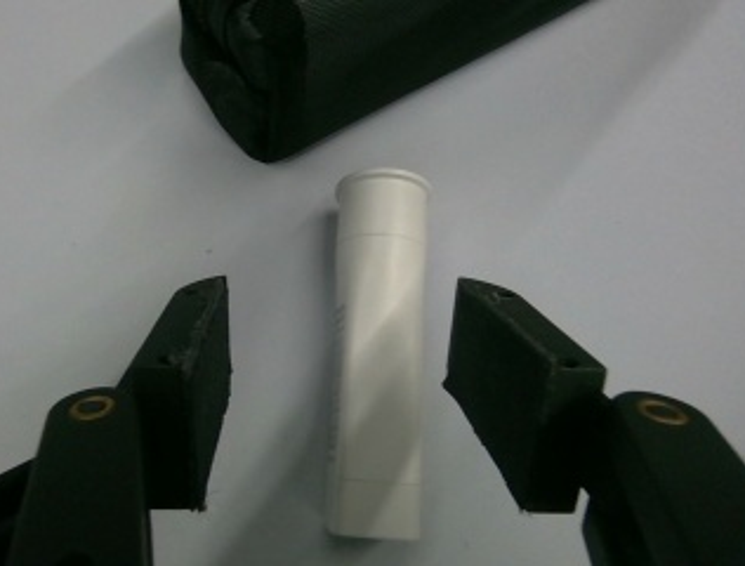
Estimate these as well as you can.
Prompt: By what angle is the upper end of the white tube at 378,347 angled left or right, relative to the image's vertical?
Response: 0°.

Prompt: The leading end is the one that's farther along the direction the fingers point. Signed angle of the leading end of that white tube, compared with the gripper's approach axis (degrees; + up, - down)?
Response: 57

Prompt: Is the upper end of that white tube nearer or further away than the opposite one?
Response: Further away.

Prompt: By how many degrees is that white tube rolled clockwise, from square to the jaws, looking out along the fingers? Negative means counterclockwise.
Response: 2

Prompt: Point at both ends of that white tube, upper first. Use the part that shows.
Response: 377,170 and 379,539

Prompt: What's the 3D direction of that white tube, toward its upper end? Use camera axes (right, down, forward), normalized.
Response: [0.00, -0.96, 0.27]

